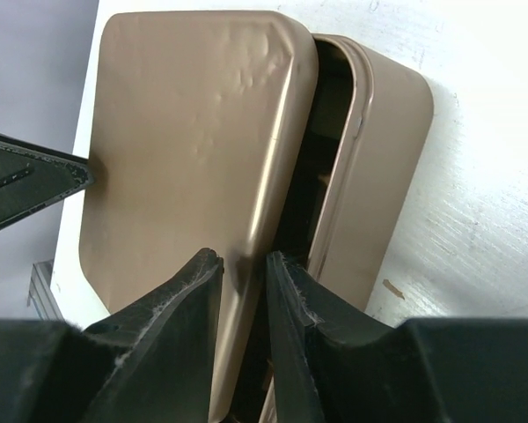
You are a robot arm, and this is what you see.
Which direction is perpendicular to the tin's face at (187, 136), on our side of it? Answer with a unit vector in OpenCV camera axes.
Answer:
x=-0.72, y=0.03, z=-0.70
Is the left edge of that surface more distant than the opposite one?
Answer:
Yes
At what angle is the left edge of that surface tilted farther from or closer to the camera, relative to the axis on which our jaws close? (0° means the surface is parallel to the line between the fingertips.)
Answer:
48 degrees farther from the camera
